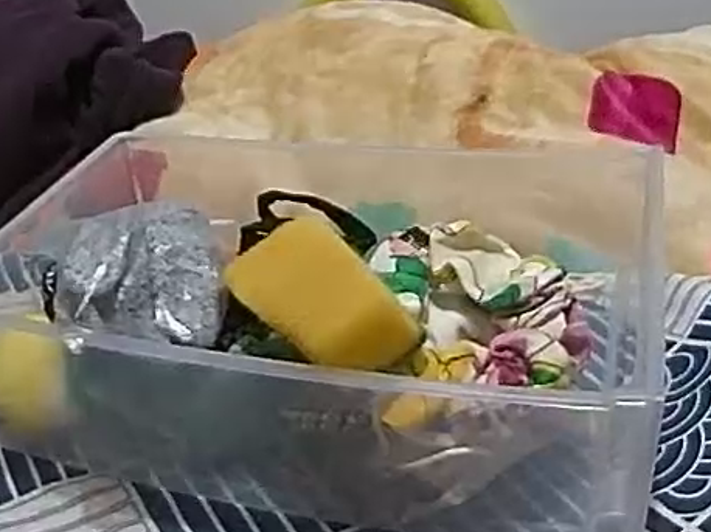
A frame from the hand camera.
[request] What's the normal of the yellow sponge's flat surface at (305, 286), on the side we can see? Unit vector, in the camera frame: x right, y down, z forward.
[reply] x=-0.49, y=-0.55, z=-0.68
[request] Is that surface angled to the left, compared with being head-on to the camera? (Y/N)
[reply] Y
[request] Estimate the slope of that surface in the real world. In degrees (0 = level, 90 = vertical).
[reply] 32°.
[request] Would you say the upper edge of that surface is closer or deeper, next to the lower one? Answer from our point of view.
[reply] Deeper.
